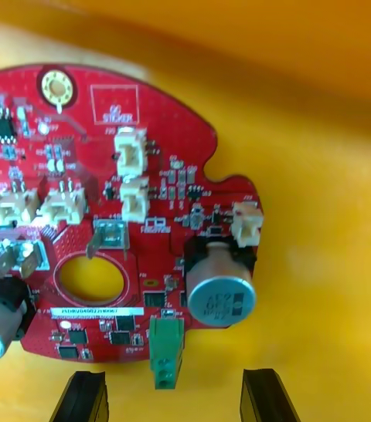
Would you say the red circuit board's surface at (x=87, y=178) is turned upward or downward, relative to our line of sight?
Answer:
down
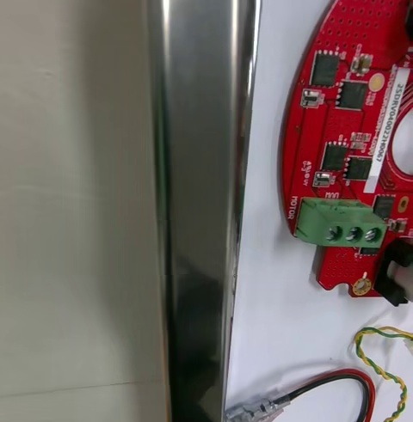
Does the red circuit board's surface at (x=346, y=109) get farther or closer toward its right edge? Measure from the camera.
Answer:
farther
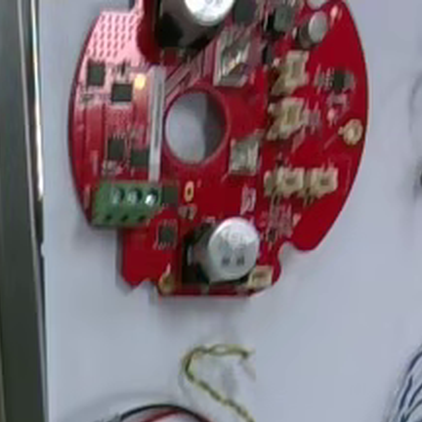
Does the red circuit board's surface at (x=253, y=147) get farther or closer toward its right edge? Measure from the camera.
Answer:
farther
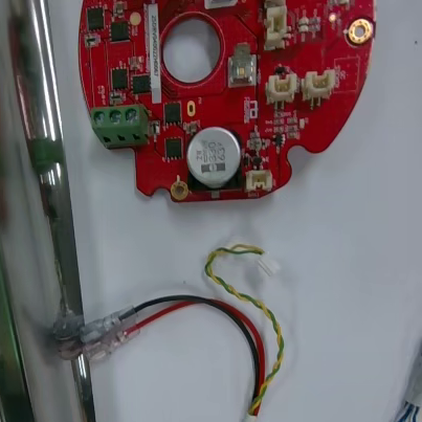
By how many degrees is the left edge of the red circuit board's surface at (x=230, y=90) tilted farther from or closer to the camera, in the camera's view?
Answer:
farther by 1°
